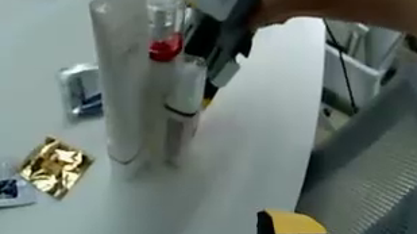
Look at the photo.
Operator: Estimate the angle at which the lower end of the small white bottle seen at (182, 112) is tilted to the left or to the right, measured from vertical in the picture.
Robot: to the left by 12 degrees
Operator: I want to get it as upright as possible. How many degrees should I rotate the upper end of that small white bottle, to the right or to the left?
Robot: turn it to the left by 3 degrees
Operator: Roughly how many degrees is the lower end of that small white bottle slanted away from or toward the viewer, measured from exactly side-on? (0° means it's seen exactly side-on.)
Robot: away from the viewer by 41 degrees
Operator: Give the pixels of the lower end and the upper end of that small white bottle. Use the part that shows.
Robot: (170, 164) and (192, 59)
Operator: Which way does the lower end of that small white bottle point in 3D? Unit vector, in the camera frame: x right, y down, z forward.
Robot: (-0.22, 0.74, 0.63)
